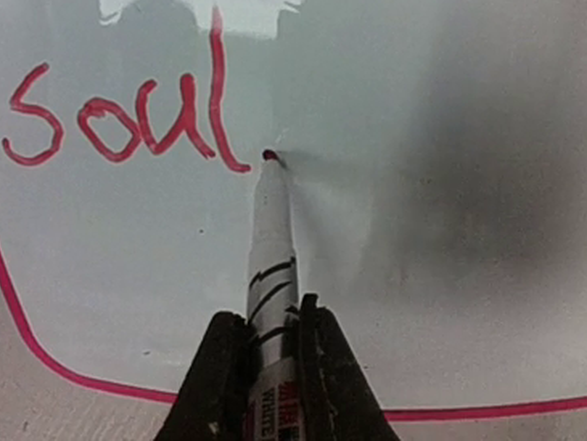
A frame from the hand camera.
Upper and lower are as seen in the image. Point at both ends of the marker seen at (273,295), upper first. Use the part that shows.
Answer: (270,150) and (275,440)
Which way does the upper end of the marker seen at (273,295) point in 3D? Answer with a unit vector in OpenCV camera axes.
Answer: x=-0.05, y=-0.59, z=0.81
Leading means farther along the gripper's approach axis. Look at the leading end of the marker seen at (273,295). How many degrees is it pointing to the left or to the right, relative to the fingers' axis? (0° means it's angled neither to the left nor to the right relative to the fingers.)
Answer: 0 deg
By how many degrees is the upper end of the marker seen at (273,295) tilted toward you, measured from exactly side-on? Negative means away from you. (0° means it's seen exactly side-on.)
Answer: -50
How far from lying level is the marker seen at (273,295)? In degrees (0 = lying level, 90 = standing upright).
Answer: 33 deg
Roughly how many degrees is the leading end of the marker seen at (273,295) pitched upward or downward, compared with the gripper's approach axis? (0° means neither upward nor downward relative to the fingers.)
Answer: downward by 7 deg
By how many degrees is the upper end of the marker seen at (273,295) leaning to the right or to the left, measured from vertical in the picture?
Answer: to the left by 1 deg
